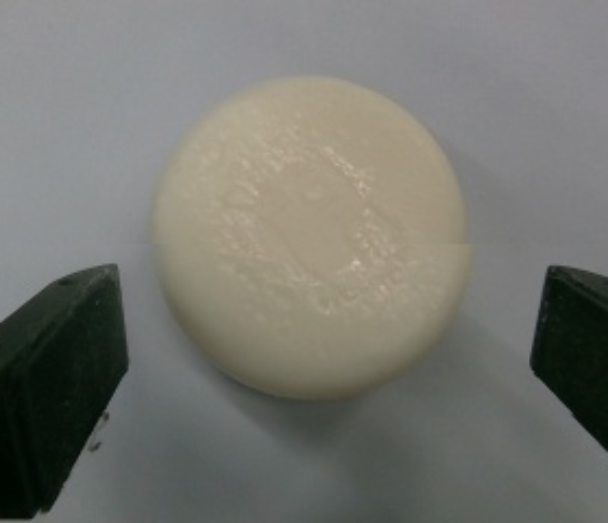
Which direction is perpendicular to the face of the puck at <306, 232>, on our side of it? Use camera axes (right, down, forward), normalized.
(0.02, -0.19, -0.98)
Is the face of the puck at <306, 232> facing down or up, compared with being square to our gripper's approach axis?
Up
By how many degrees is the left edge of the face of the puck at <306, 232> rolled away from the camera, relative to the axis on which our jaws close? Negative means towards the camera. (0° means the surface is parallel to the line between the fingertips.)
1
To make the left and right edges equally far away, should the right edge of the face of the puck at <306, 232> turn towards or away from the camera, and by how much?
Turn it towards the camera by 1°
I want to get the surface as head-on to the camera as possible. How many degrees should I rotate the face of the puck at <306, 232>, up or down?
Turn it down by 14°
